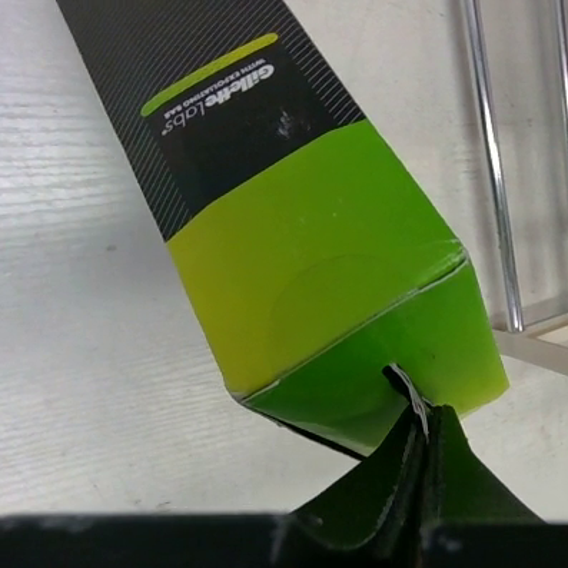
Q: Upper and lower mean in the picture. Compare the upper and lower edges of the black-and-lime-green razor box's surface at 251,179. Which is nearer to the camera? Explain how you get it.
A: Normal (right, down, forward): (-0.46, -0.34, -0.82)
Result: lower
